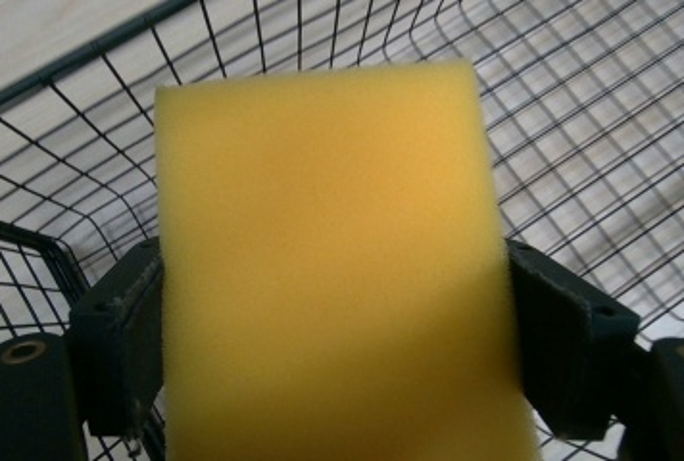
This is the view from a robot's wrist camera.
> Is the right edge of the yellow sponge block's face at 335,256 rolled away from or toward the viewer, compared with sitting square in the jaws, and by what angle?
0°
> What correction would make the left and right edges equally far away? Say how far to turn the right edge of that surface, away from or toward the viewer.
turn it 6° toward the viewer
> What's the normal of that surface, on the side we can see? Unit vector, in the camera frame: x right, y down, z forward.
(0.12, -0.14, -0.98)
